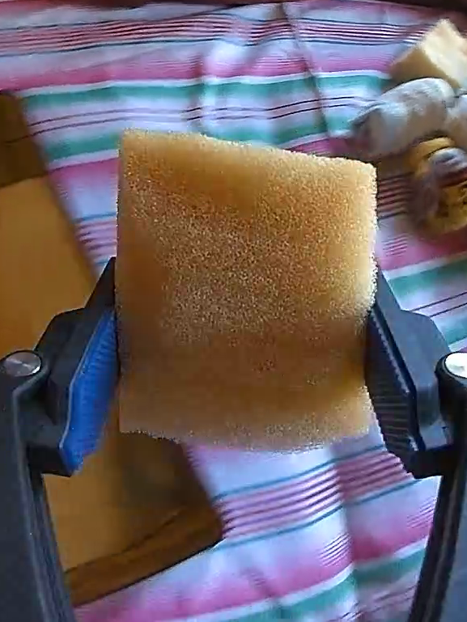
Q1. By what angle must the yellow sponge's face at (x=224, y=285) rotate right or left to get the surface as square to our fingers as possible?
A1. Turn it 4 deg right.

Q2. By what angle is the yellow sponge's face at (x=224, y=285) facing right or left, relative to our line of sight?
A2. 4 deg left.

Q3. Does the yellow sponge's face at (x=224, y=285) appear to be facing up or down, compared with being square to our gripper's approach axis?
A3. Up.

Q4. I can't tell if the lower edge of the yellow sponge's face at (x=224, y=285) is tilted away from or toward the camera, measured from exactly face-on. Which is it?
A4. Away from the camera.

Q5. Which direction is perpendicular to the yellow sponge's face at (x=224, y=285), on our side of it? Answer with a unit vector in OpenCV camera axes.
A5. (-0.06, 0.22, -0.97)

